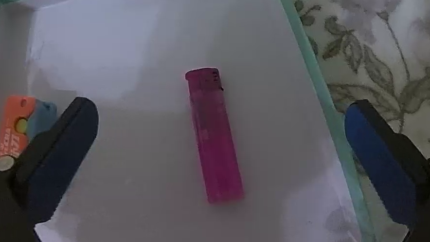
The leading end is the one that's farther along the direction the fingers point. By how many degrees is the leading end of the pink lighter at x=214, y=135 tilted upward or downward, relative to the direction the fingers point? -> up by 42 degrees
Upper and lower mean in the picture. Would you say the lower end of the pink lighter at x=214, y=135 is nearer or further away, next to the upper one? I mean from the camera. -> nearer
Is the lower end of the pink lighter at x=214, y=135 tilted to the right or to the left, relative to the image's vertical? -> right
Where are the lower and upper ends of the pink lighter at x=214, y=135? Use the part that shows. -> x=225, y=201 and x=203, y=68
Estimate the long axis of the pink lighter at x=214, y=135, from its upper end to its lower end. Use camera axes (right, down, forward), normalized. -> [0.15, 0.96, -0.22]
